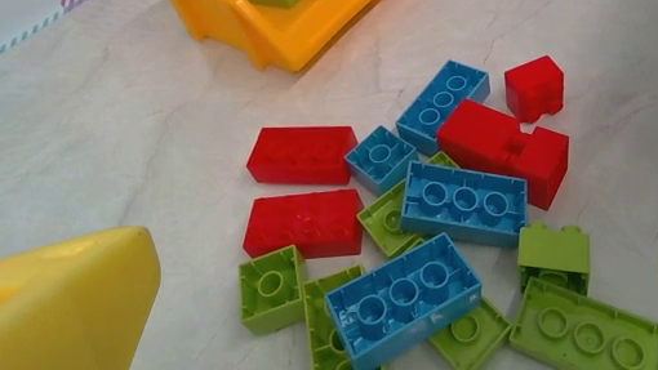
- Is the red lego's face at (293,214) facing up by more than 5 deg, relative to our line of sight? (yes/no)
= yes
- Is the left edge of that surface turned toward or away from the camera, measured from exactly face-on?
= away from the camera
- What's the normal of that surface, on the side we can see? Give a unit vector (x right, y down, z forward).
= (-0.28, -0.51, -0.82)
